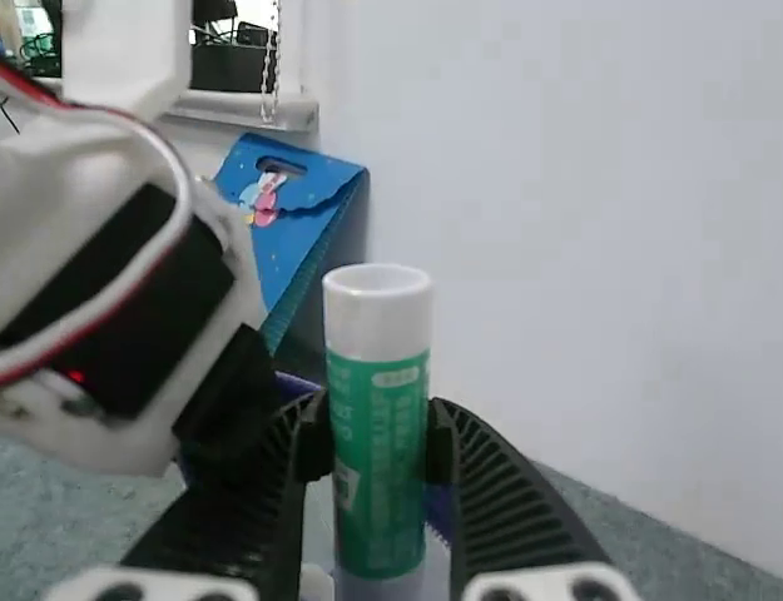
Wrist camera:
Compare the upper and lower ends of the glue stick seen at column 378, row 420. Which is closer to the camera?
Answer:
the upper end
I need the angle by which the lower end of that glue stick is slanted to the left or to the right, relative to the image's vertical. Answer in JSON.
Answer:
{"direction": "right", "degrees": 1}
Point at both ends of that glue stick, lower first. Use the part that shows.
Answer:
column 381, row 598 and column 376, row 263
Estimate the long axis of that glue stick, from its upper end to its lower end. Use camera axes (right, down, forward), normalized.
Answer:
x=0.00, y=0.93, z=0.36
